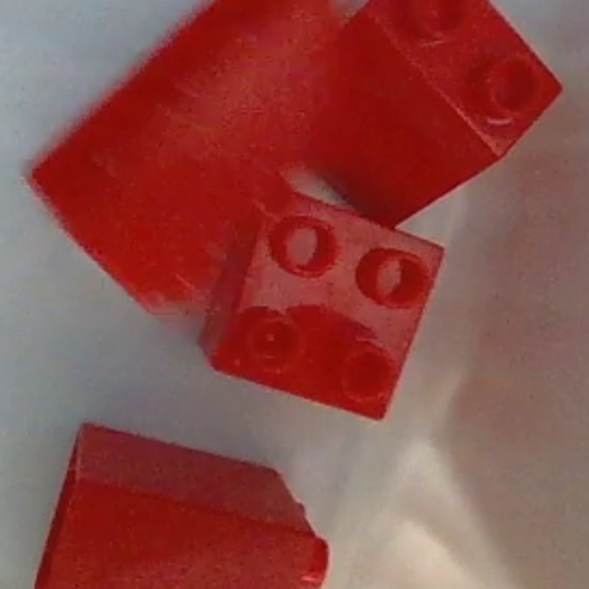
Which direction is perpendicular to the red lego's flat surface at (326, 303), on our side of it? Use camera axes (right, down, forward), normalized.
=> x=0.16, y=0.11, z=-0.98
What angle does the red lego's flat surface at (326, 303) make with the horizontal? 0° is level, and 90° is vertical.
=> 3°
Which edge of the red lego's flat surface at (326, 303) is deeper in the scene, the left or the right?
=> right
